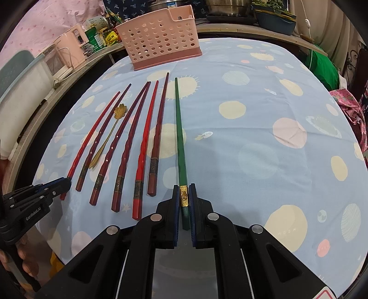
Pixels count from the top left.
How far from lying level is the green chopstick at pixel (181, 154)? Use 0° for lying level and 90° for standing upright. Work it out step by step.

Ends: upper (176, 77); lower (186, 230)
Axis, lower to upper (right, down, forward): (-0.07, -0.80, 0.60)
Up: (-0.21, -0.54, -0.82)
Result: 2°

